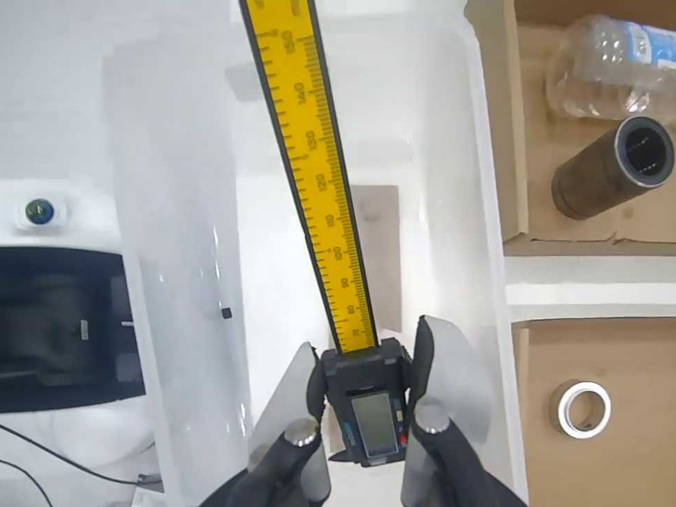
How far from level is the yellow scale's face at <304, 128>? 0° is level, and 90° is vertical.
32°
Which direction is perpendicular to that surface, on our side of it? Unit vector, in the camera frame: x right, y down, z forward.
x=0.03, y=0.33, z=-0.94
